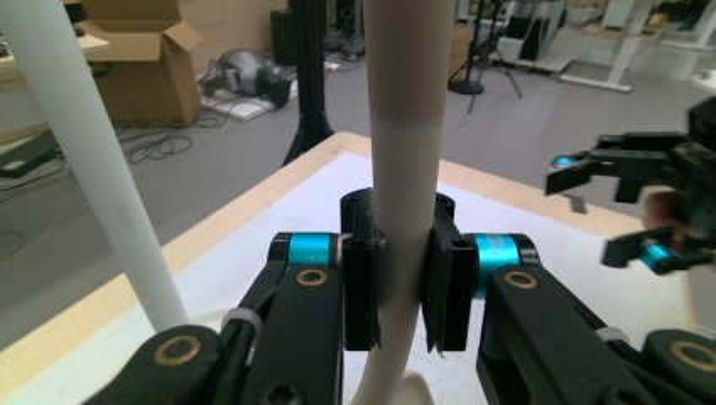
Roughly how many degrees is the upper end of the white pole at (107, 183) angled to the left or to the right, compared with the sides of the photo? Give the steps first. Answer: Ends: upper (19, 0); lower (175, 327)
Result: 25 degrees to the left
